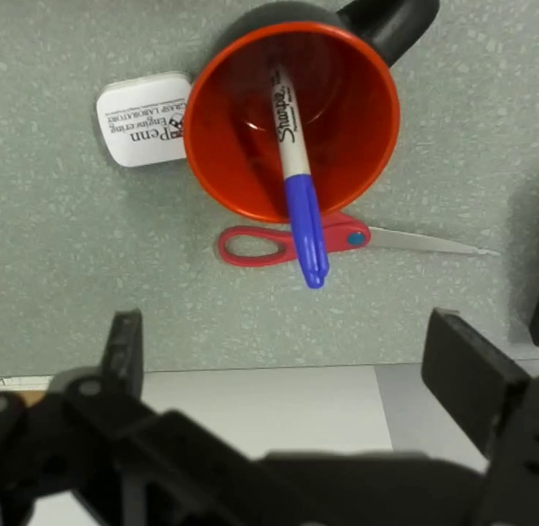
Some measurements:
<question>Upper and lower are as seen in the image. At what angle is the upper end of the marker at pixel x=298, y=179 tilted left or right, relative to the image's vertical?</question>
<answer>Left by 11 degrees.</answer>
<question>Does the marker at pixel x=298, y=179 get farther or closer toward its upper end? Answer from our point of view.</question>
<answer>Farther.</answer>
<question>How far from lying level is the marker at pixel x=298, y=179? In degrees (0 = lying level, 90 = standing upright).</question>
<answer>50 degrees.</answer>
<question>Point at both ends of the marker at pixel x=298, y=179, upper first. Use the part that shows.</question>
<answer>x=275, y=65 and x=319, y=288</answer>
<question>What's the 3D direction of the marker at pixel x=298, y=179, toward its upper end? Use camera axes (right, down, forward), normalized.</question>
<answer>(-0.16, -0.96, 0.25)</answer>
